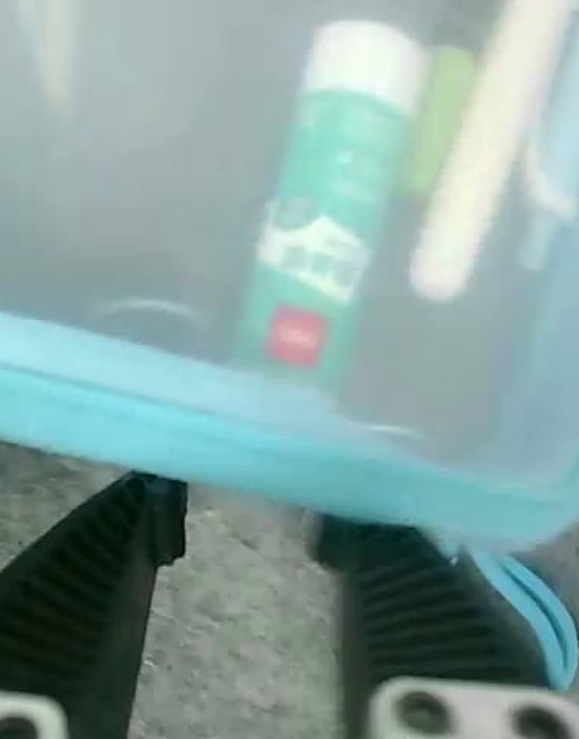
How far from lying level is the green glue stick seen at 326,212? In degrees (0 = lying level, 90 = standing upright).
3 degrees
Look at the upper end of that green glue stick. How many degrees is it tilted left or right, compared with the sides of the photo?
17 degrees right
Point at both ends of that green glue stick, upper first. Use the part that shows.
382,23 and 276,376
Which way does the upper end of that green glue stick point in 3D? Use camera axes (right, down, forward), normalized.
(0.28, -0.92, -0.26)
